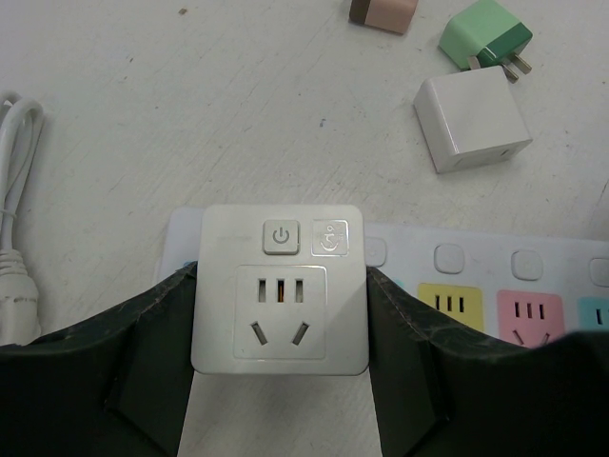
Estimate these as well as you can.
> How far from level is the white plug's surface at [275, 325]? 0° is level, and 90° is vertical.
2 degrees
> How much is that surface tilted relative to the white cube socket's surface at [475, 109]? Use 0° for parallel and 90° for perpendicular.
2 degrees
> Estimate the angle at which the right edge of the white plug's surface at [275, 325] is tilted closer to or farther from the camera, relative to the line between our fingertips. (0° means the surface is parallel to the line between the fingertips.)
closer to the camera by 1 degree
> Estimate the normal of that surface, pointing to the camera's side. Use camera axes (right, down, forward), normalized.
x=0.00, y=-0.27, z=-0.96
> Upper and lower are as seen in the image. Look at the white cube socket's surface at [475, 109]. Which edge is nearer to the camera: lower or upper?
the lower edge
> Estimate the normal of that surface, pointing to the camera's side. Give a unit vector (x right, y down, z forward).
x=0.02, y=-0.25, z=-0.97
